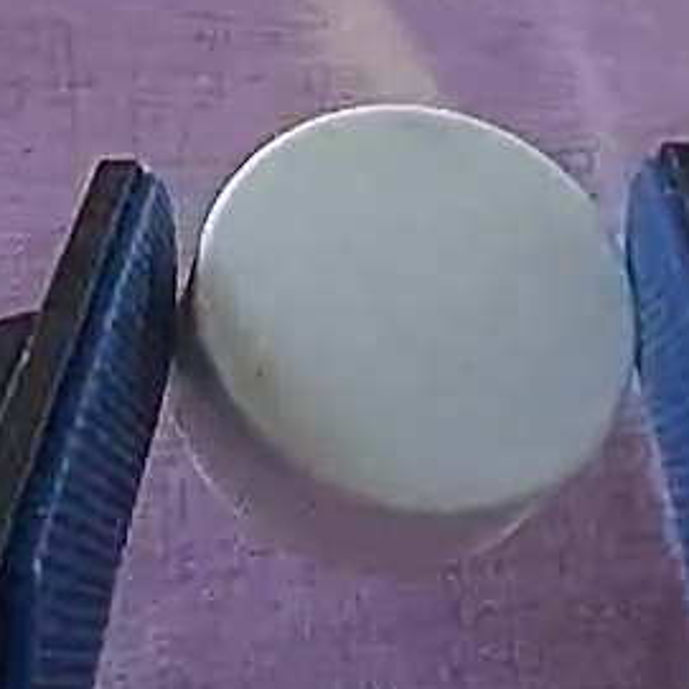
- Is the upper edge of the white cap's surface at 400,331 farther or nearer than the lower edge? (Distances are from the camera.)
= Farther
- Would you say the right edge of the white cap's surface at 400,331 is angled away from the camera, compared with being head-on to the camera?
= Yes
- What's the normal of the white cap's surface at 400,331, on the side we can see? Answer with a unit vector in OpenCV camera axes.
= x=0.14, y=-0.27, z=-0.95
